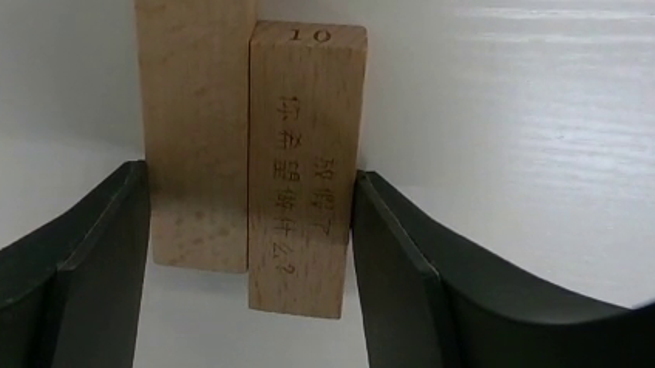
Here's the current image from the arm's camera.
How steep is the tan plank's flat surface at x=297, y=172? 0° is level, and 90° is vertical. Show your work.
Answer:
Normal (right, down, forward): (-0.03, 0.54, -0.84)
Up: (-0.04, 0.54, -0.84)
Result: 1°.
